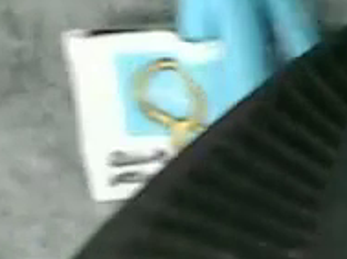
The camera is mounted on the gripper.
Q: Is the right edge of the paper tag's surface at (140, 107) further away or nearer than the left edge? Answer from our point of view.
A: Nearer
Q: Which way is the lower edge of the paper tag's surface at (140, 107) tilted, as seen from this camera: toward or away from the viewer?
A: Away
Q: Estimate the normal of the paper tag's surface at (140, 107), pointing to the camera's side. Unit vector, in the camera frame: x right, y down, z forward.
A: [-0.30, 0.59, -0.75]
